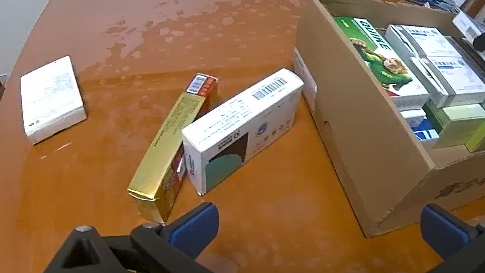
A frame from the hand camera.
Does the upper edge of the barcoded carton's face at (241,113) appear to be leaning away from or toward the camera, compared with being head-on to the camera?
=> away
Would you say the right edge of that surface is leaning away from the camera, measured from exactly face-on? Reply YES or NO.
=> YES
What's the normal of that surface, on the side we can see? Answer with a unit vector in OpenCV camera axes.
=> [0.10, -0.60, -0.80]
